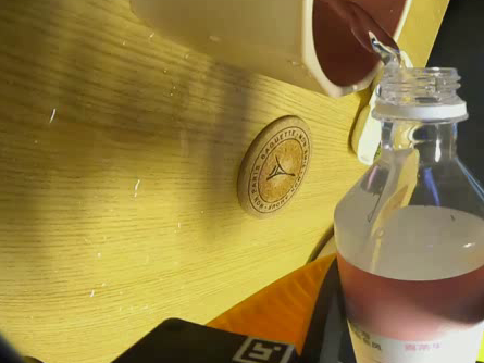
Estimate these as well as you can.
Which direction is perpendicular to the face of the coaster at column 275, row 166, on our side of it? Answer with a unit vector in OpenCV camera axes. [0.72, 0.27, -0.64]
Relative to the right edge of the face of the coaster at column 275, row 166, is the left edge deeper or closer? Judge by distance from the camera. closer
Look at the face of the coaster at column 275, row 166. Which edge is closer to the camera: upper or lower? the upper edge
